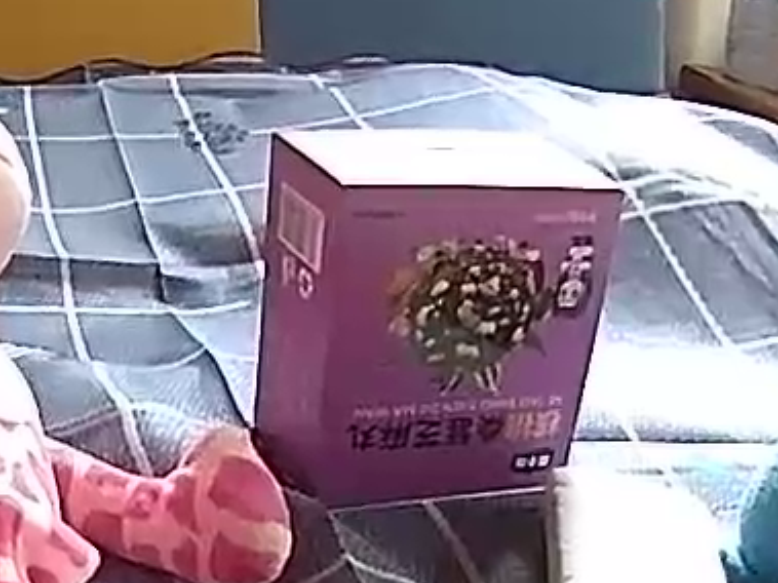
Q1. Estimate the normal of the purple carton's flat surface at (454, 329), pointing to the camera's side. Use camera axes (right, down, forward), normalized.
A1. (0.40, 0.38, -0.83)

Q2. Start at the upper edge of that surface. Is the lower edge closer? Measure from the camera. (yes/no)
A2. No

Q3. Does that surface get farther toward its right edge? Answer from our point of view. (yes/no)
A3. Yes

